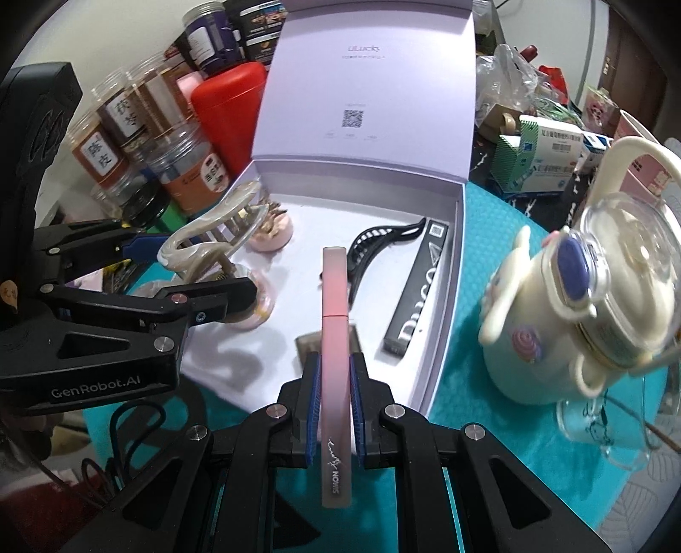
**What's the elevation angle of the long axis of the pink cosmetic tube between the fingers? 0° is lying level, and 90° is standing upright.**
0°

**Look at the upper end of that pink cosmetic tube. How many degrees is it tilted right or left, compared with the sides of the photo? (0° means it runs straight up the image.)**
0°

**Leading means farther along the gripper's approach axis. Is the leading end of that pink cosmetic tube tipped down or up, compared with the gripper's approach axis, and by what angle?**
50° up

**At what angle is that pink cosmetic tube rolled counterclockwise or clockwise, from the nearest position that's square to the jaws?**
0°

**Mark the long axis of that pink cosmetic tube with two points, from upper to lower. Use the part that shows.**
<334, 247> and <335, 508>

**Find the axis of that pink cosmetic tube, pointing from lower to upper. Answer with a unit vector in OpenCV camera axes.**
(-0.01, -0.89, 0.46)

